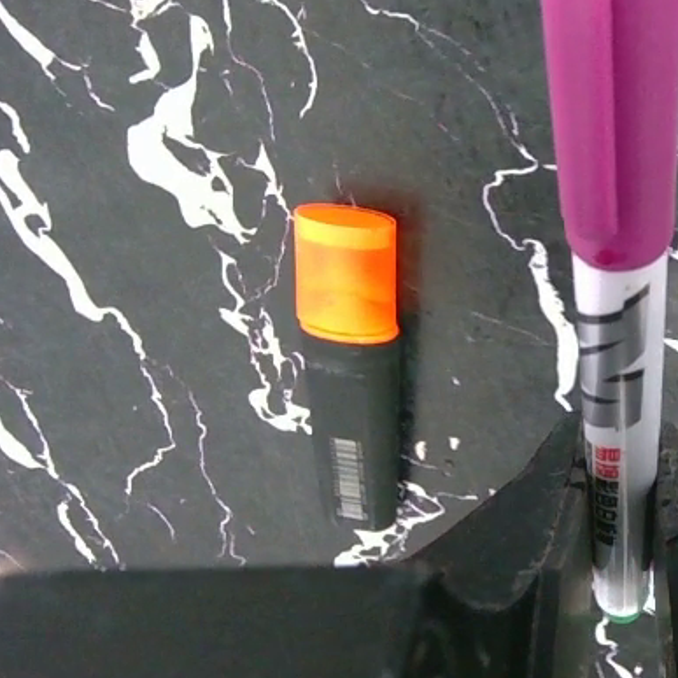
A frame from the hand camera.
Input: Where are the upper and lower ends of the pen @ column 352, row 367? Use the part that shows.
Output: column 343, row 204 and column 363, row 531
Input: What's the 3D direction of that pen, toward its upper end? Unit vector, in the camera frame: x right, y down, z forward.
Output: (-0.06, -0.86, -0.51)
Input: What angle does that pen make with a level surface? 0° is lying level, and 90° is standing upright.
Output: 2 deg.
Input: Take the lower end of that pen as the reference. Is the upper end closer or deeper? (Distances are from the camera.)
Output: Closer.
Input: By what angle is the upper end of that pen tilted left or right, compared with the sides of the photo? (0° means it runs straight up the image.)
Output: Left by 4 deg.
